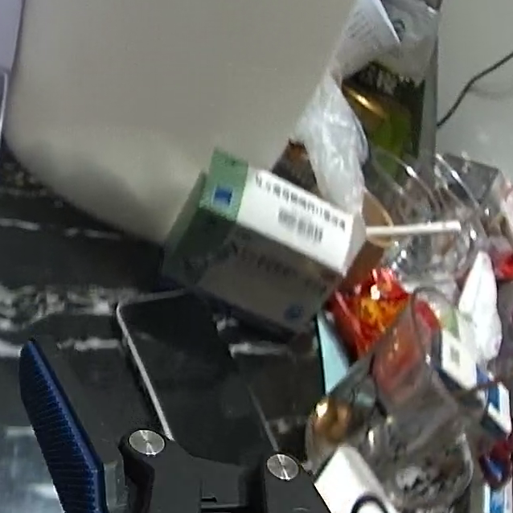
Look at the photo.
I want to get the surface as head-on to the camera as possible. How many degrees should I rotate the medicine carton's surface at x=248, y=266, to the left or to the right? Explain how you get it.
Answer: Normal (right, down, forward): (0.06, 0.64, -0.76)
Result: turn it left by 3 degrees
